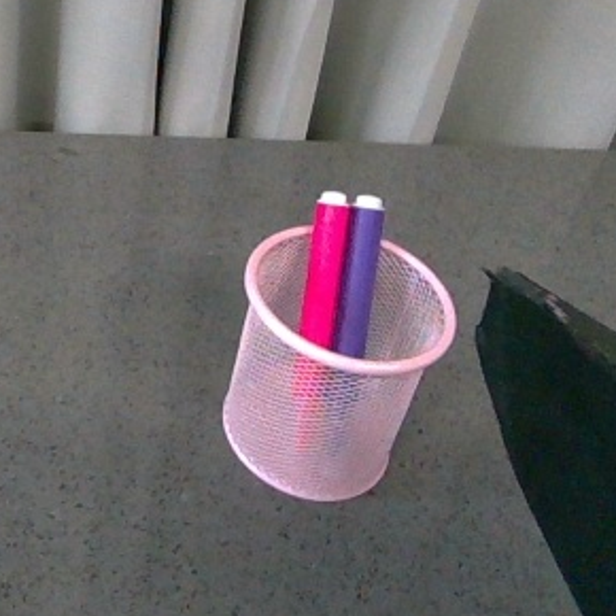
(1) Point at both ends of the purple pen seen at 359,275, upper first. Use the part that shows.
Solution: 370,195 and 348,356
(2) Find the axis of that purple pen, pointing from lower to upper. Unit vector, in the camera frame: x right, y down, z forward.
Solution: (0.16, -0.97, -0.17)
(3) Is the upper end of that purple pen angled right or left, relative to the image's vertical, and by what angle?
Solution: Right by 8°.
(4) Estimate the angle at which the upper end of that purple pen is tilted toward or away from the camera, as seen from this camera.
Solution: Toward the camera by 7°.
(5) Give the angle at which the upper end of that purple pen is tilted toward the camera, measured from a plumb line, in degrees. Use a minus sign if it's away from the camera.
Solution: -29
